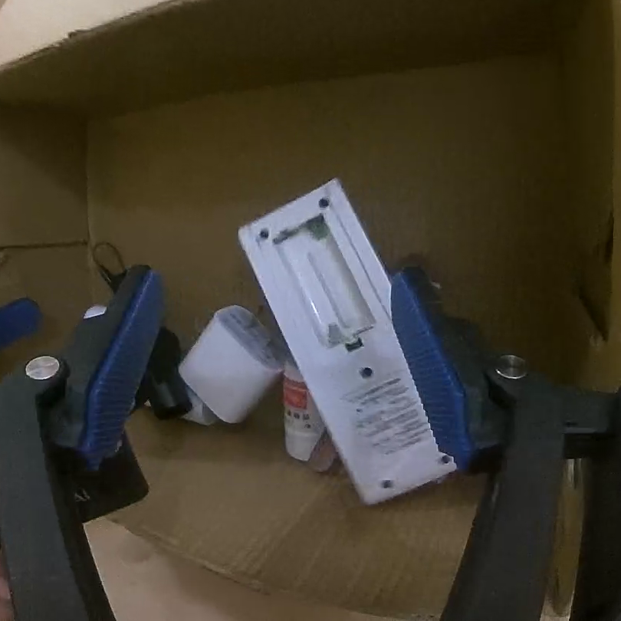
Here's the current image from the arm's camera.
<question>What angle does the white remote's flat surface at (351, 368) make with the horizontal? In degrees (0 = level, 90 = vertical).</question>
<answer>13°.</answer>
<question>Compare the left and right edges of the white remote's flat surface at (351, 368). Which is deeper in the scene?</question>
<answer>Left.</answer>
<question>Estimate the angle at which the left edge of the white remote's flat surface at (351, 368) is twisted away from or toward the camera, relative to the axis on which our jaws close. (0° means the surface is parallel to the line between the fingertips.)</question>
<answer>17° away.</answer>
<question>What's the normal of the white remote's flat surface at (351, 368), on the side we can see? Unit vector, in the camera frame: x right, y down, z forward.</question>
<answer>x=-0.23, y=0.03, z=-0.97</answer>
